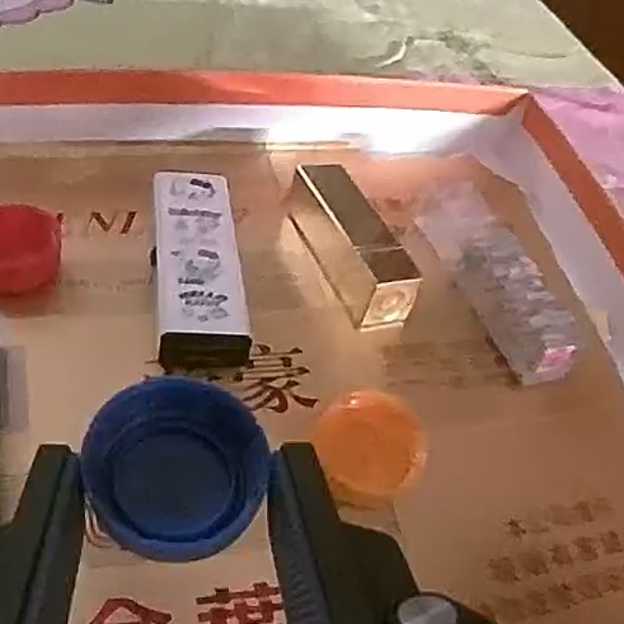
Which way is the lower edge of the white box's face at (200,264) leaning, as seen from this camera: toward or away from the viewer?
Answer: Toward.
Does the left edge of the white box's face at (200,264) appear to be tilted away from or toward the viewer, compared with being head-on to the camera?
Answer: Toward.
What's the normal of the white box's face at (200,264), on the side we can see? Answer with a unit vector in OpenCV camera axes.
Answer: (0.23, -0.71, -0.67)
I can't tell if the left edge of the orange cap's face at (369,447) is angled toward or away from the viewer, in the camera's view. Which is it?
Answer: Toward.
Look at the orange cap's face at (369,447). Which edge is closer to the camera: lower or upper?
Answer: Lower.
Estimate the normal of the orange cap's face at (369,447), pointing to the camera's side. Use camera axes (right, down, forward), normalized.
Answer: (0.27, -0.45, -0.85)
